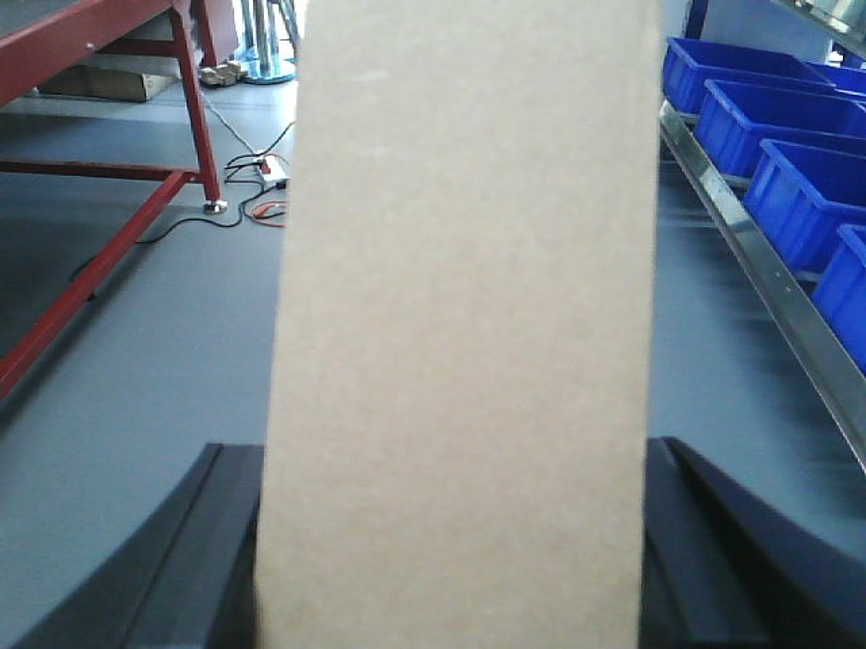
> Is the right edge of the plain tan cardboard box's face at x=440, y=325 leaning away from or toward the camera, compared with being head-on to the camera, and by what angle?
0 degrees
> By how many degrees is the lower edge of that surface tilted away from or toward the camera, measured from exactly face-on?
3 degrees toward
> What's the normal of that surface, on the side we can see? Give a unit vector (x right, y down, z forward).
[-0.01, -0.06, -1.00]
